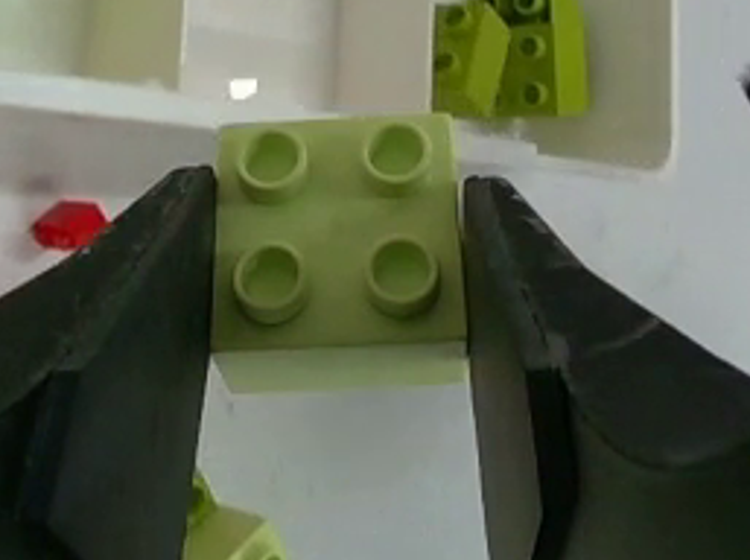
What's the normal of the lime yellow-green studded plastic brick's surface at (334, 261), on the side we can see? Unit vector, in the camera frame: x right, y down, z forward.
(0.00, -0.35, -0.94)
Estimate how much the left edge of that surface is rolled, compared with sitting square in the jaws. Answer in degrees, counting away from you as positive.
-2
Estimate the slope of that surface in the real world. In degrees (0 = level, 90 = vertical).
52°
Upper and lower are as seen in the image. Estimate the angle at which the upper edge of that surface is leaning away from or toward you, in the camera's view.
21° away
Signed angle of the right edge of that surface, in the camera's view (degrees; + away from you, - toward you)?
-2
